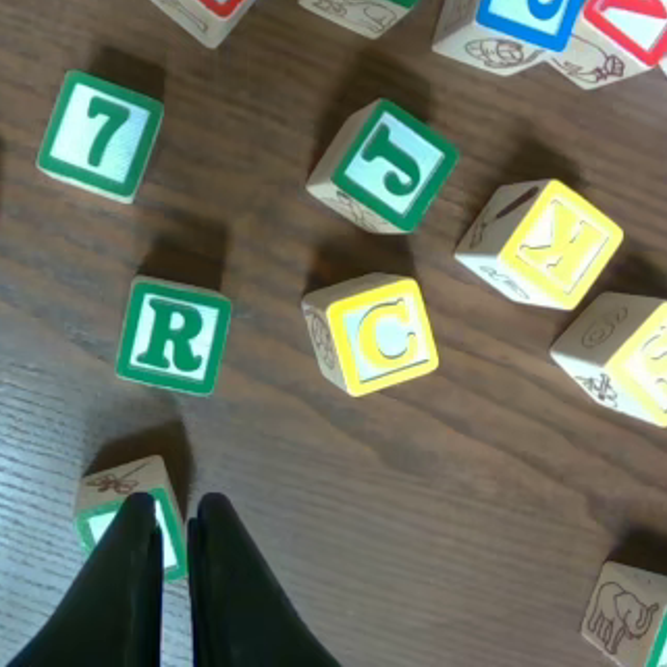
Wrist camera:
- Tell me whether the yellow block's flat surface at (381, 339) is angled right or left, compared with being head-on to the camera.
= right
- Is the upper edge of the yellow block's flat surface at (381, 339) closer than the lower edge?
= yes
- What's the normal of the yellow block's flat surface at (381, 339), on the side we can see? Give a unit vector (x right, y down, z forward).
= [0.29, 0.14, -0.95]
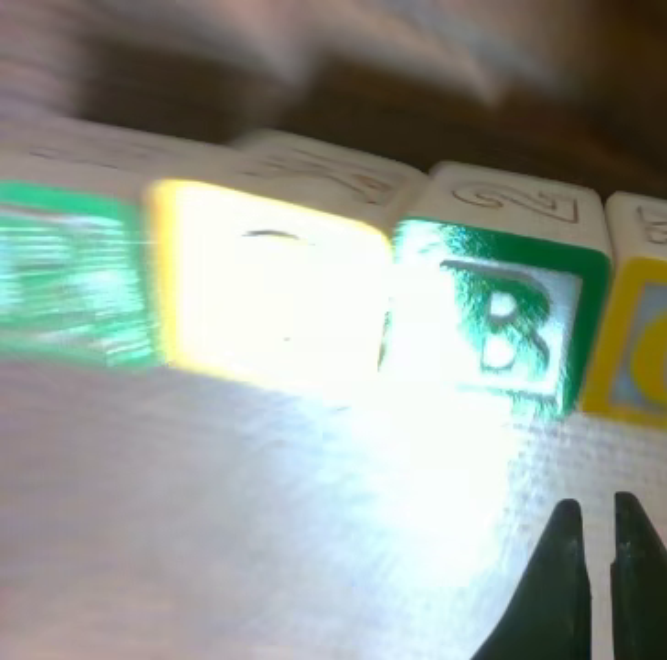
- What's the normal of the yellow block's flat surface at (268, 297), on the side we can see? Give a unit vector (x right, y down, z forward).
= [-0.31, 0.49, -0.81]
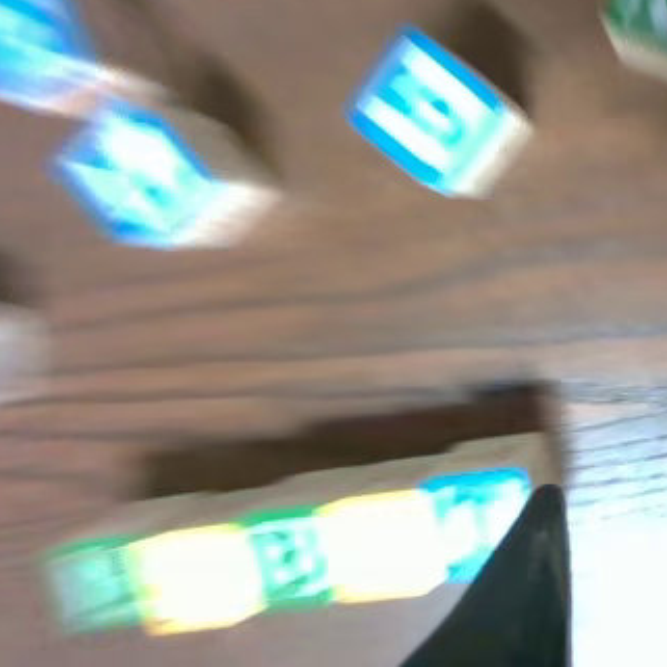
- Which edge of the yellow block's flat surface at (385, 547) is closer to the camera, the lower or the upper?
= upper
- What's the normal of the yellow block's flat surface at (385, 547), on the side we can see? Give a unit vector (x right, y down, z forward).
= [-0.50, 0.16, -0.85]
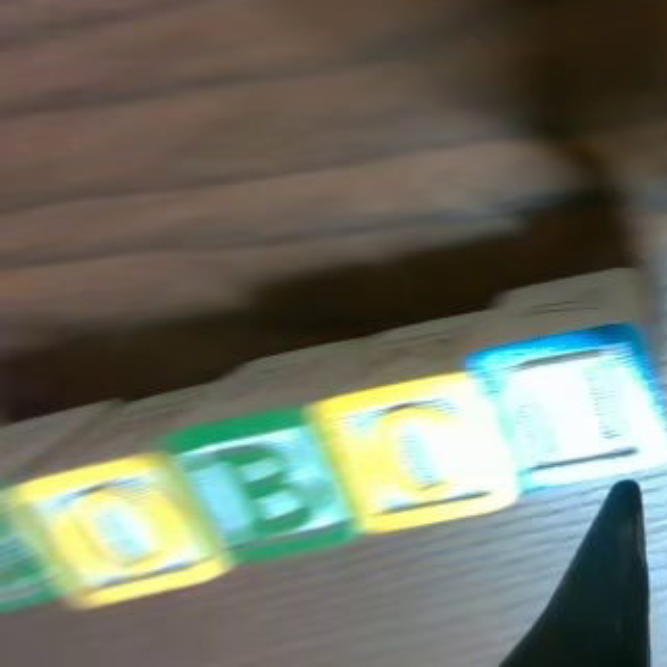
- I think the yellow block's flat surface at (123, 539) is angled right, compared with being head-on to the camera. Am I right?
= no
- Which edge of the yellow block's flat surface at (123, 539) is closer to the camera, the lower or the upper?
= upper
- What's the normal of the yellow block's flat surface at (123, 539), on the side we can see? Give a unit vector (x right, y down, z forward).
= [-0.38, 0.38, -0.84]
